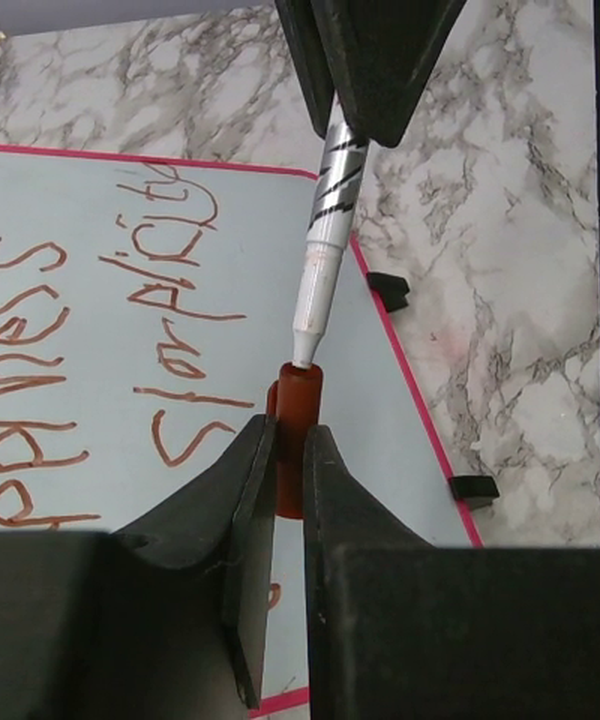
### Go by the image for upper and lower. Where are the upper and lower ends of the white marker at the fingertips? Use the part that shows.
[354, 100] and [301, 367]

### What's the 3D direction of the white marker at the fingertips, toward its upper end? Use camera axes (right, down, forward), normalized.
(0.20, -0.98, -0.09)

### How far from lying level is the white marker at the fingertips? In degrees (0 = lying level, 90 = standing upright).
29 deg

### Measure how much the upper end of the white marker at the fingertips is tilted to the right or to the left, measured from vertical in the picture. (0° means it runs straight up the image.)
11 deg right

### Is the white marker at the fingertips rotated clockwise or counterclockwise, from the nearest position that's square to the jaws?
CW

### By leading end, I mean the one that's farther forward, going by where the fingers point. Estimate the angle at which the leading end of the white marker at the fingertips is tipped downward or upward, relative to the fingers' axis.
45 deg up

